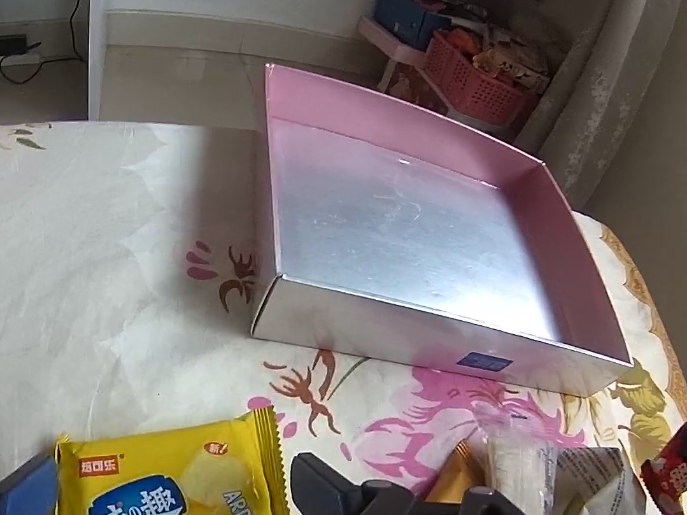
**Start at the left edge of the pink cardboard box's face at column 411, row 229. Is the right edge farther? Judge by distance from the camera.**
yep

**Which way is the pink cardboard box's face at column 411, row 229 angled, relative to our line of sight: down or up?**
up

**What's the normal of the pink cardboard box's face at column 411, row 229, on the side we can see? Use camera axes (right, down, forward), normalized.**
x=0.38, y=-0.62, z=-0.68

